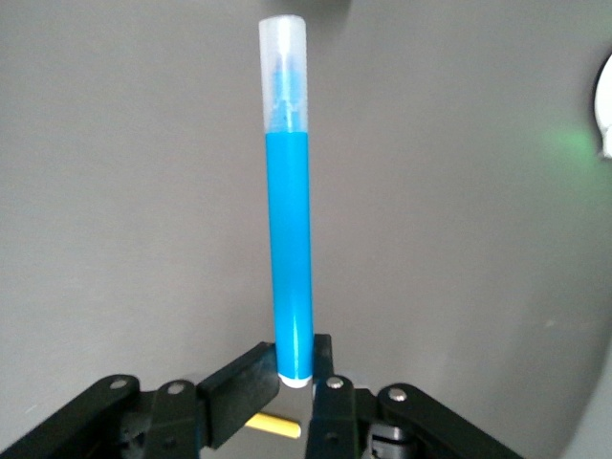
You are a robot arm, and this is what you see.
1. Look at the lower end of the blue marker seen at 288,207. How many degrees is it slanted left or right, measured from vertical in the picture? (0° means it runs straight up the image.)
Right by 2°
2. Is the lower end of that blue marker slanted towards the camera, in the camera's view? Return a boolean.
False
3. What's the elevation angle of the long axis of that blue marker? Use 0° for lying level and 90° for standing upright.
4°
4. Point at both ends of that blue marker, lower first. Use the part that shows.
296,387 and 281,15
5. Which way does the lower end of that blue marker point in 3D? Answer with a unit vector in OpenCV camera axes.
[0.03, 0.98, 0.19]
